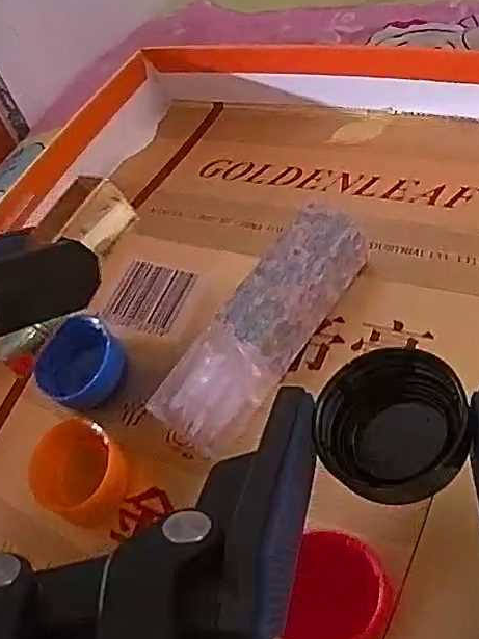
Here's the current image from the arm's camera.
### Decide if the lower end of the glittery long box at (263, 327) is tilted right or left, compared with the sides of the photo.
left

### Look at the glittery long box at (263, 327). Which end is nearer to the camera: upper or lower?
the lower end

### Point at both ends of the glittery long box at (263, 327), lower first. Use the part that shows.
(178, 439) and (349, 215)

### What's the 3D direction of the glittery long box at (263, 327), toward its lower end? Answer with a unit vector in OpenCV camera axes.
[-0.61, 0.77, -0.20]

